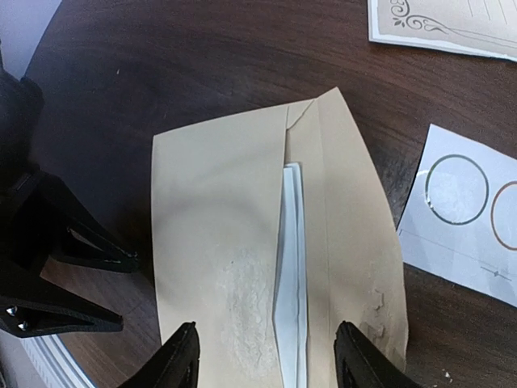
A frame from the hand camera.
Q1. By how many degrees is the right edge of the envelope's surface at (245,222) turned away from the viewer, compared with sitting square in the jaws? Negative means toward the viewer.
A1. -21

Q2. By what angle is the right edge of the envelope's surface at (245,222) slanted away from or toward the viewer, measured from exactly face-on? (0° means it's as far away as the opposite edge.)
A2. toward by 26 deg

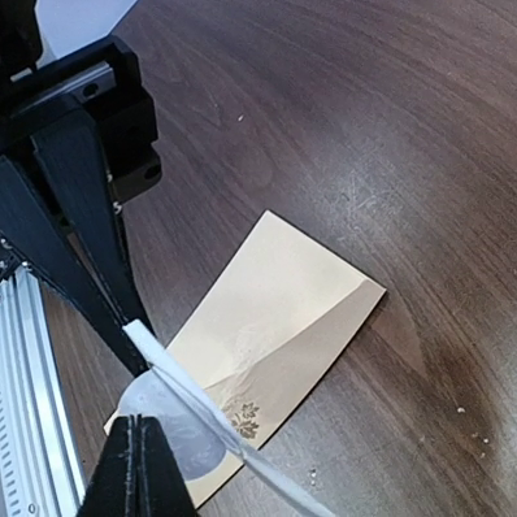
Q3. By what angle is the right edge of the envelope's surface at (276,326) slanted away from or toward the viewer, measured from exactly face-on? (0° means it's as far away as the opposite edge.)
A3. toward by 29 deg

